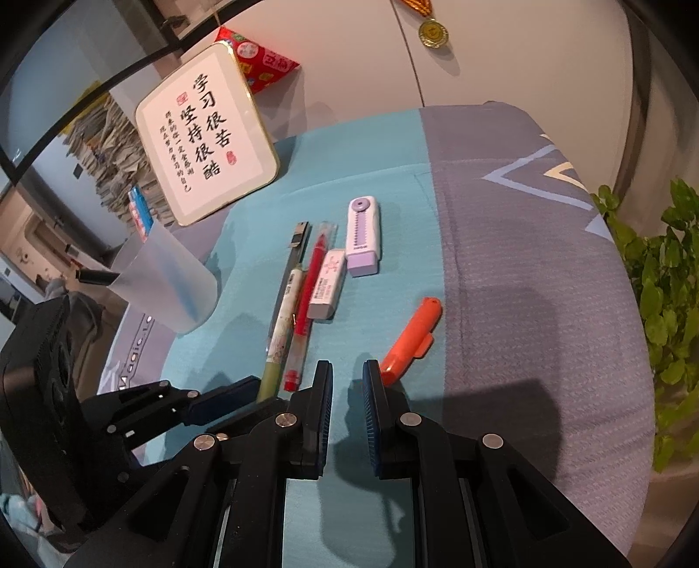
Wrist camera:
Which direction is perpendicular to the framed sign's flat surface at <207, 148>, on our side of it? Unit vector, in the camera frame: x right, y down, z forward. x=-0.05, y=0.48, z=-0.87
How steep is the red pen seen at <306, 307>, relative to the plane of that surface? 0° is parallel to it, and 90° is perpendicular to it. 60°
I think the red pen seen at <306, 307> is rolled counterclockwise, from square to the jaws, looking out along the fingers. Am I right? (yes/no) no
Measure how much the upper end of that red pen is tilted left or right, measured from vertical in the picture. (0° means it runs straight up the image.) 12° right
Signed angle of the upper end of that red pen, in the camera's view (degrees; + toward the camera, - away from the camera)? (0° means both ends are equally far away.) -28
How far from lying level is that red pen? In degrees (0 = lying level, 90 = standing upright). 1°
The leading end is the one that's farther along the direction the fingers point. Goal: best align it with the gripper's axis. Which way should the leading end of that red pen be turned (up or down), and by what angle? turn it 47° down
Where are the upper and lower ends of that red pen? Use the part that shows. <325, 222> and <289, 391>
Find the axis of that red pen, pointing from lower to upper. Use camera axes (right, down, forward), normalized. x=0.12, y=-0.85, z=0.52
